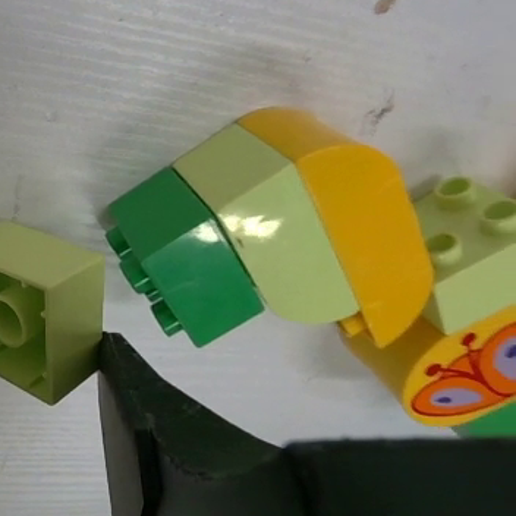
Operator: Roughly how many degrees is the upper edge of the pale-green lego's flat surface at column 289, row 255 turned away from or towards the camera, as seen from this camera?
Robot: Towards by 31°
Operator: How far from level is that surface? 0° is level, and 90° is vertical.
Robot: 0°
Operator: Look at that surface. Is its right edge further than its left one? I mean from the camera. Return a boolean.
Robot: True
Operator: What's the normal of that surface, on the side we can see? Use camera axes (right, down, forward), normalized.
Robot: [0.40, 0.47, -0.79]
